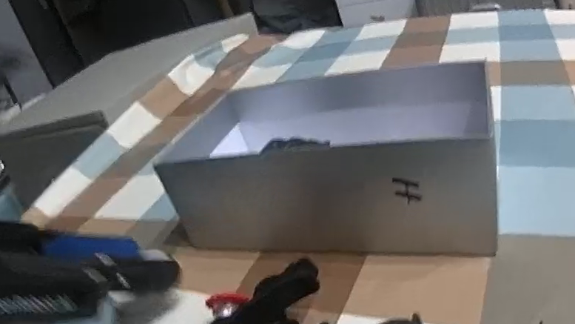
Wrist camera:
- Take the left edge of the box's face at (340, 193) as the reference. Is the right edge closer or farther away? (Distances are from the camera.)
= closer
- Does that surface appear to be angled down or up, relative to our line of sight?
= down
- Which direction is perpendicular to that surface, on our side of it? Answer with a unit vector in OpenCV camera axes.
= [-0.35, 0.53, -0.77]
